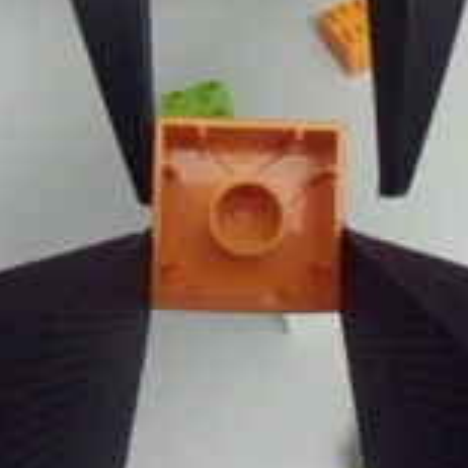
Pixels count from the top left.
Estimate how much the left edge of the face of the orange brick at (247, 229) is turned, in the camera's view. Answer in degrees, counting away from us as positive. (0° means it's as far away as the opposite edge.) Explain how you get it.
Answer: Normal (right, down, forward): x=0.00, y=0.00, z=-1.00
Result: -1
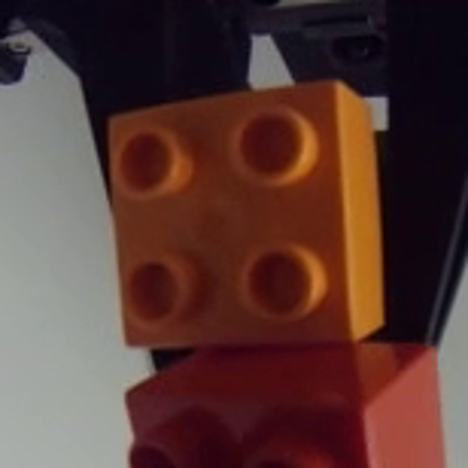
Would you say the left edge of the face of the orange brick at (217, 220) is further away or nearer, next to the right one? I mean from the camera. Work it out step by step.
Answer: Normal (right, down, forward): x=-0.27, y=-0.03, z=-0.96
Result: further away
